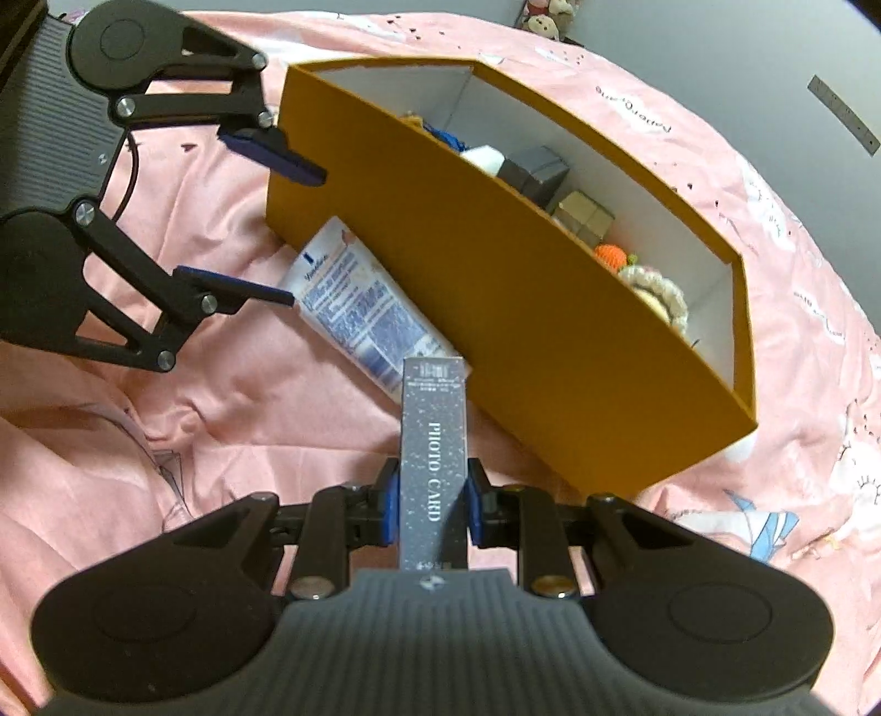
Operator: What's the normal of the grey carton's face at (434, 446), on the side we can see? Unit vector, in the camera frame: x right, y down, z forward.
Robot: [0.03, -0.65, -0.76]
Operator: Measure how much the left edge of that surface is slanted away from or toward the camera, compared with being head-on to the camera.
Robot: toward by 1 deg
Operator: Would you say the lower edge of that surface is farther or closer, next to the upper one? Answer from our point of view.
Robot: closer
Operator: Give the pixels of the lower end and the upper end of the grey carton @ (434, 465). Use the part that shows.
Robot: (432, 574) and (437, 356)
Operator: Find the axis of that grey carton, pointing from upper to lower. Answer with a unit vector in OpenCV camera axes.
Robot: [-0.01, 0.76, -0.65]
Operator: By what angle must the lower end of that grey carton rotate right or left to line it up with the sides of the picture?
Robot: turn it right by 1 deg
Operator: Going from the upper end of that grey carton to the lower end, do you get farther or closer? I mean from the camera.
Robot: closer
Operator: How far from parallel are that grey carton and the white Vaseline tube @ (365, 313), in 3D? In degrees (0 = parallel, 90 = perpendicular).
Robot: 62 deg
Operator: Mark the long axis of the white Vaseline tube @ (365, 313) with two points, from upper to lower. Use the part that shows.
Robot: (300, 246) and (430, 381)
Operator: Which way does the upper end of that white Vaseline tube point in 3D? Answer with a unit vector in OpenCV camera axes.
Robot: [-0.69, -0.72, -0.11]
